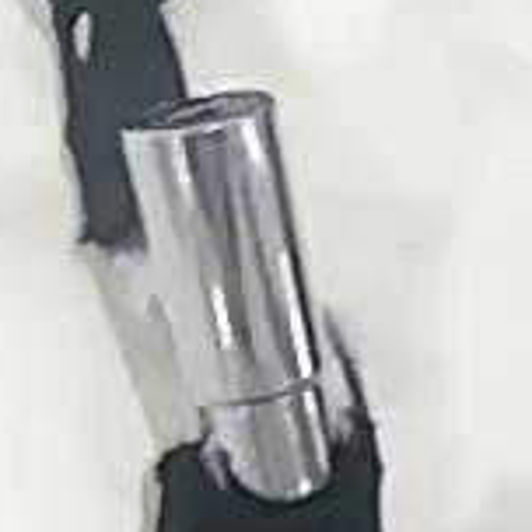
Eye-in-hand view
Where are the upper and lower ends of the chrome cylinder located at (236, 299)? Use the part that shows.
(184, 101) and (289, 502)
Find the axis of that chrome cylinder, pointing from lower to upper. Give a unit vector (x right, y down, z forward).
(-0.24, -0.93, -0.26)
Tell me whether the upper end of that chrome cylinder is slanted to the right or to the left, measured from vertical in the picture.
left
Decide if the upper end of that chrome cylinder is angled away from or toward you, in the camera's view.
toward
